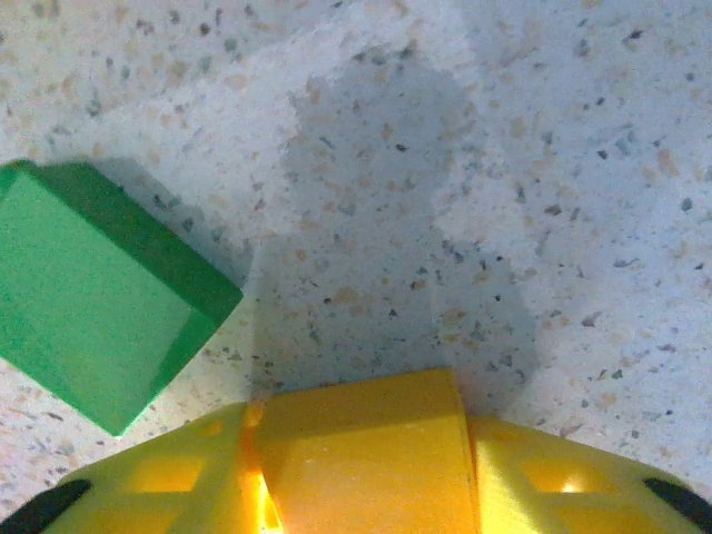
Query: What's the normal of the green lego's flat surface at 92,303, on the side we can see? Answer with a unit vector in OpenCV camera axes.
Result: [-0.03, 0.28, -0.96]
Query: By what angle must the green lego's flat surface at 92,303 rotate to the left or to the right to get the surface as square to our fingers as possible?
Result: Turn it right by 1 degree.
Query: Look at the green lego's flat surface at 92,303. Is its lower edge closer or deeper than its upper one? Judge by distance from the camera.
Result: Deeper.
